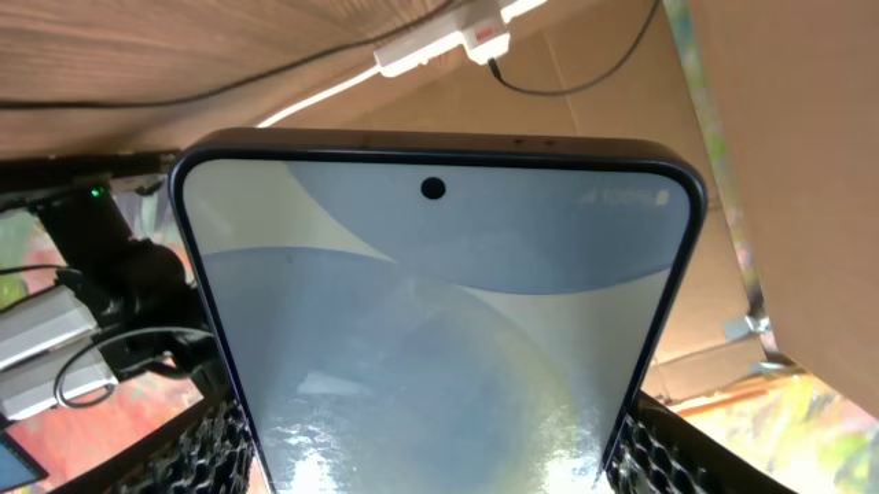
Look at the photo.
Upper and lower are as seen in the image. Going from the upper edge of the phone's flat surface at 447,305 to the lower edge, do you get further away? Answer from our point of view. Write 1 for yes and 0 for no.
1

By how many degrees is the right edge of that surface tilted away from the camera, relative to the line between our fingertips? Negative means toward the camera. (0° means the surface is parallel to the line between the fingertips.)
-2

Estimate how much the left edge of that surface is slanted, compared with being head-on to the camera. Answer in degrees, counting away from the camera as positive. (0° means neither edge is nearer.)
2

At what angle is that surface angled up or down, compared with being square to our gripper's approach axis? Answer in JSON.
{"direction": "down", "degrees": 4}

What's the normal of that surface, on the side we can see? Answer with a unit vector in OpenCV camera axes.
[-0.04, 0.51, -0.86]

